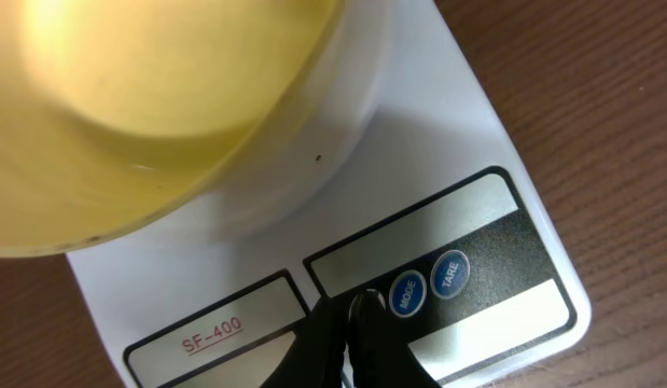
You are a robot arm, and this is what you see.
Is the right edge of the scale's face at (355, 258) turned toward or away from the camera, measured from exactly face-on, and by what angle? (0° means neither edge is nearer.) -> 5 degrees toward
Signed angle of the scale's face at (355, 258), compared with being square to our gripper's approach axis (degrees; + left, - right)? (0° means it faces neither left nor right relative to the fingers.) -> 6
